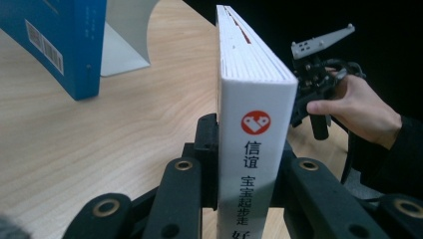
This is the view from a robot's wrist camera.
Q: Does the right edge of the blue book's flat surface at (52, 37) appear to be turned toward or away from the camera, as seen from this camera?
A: toward
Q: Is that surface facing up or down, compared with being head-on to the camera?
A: down
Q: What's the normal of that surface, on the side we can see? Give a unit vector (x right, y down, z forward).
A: [-0.54, 0.41, -0.73]
